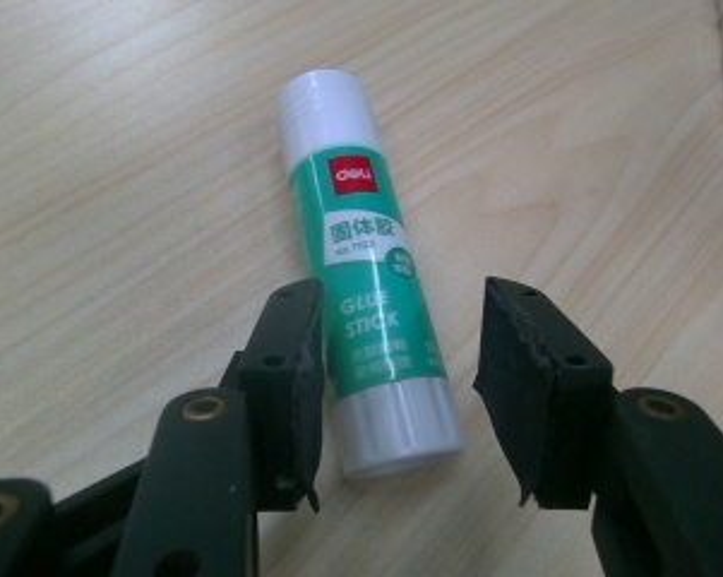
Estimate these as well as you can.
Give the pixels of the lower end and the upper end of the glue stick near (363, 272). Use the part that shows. (411, 469) and (314, 71)
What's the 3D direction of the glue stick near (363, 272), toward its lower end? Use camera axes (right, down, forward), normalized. (0.22, 0.91, -0.34)
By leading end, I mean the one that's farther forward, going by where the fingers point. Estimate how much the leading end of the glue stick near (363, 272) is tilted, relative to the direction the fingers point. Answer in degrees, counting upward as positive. 52
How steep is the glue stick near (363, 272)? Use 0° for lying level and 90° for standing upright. 3 degrees
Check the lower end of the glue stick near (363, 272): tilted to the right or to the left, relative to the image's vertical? to the right
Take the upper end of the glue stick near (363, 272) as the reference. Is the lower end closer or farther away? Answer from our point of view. closer
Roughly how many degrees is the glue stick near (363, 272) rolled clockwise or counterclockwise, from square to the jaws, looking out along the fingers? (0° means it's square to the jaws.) counterclockwise by 16 degrees
